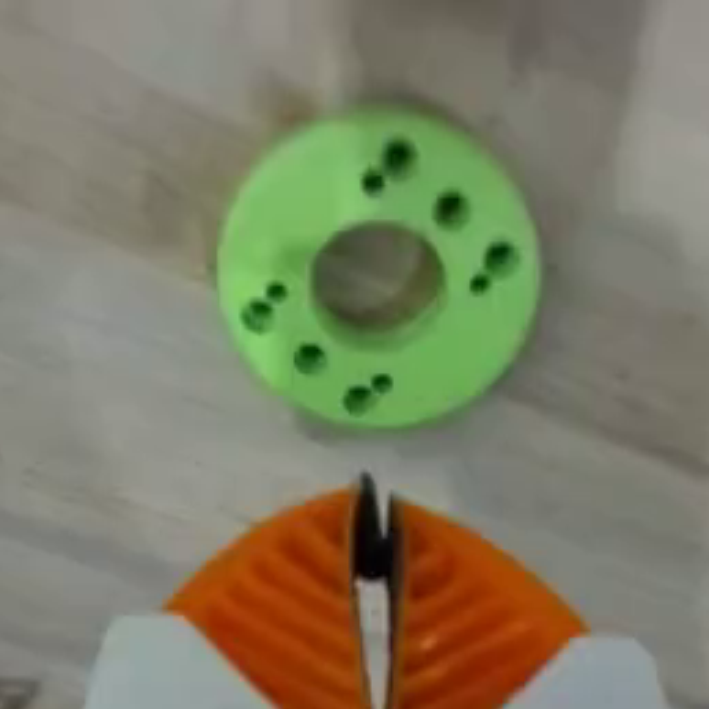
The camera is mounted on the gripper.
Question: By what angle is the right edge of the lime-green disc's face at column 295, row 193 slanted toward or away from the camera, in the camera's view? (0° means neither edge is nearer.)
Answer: 4° toward

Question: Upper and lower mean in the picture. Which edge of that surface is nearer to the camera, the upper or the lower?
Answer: upper

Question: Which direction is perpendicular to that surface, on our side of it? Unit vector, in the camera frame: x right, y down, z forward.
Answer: [-0.01, 0.42, -0.91]

